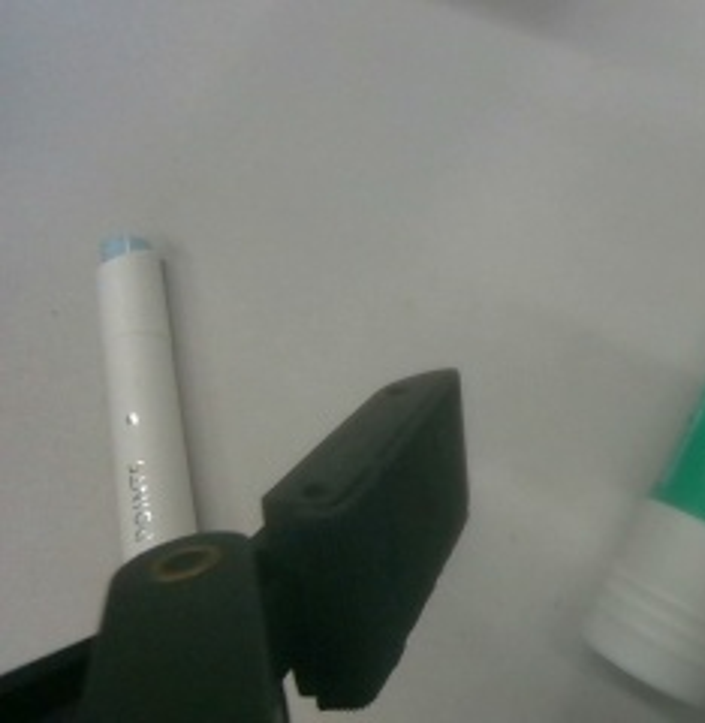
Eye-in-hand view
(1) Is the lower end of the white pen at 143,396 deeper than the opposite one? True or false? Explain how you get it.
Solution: Ends: lower 162,551; upper 125,239
Axis, upper to lower (right, down, forward): [0.19, 0.88, -0.44]
Result: False
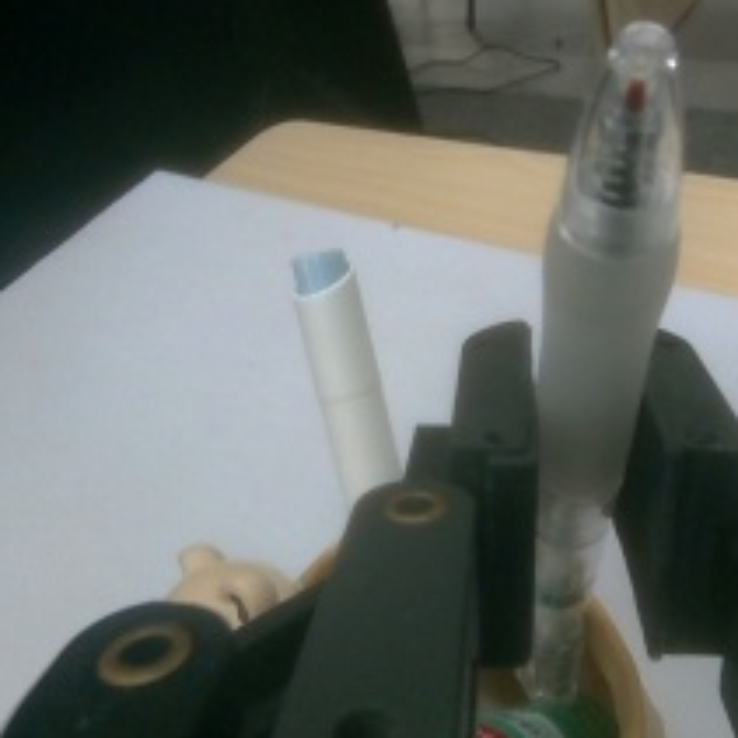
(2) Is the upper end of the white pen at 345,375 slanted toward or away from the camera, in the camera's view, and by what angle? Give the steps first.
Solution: Ends: upper 316,251; lower 375,499
Axis, lower to upper (right, down, forward): [-0.22, -0.97, -0.13]
Result: 8 degrees toward the camera
